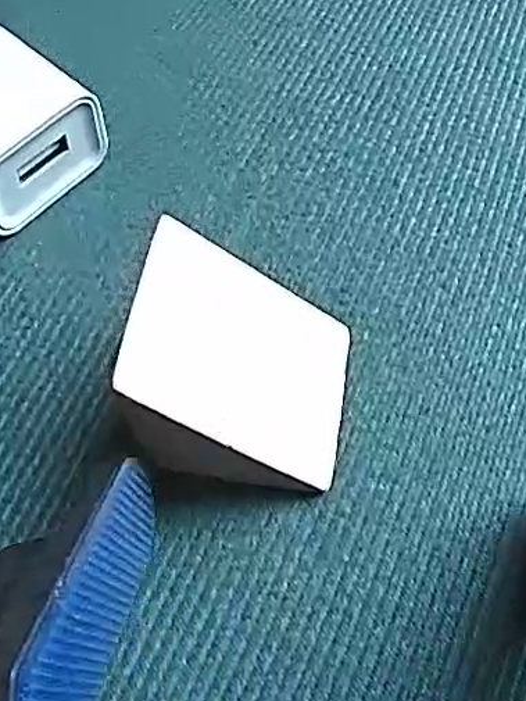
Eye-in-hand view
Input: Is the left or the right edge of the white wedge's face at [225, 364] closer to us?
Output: the left edge
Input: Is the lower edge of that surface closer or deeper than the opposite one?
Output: closer
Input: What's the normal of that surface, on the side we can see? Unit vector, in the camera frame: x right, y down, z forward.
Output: [0.62, -0.27, -0.73]
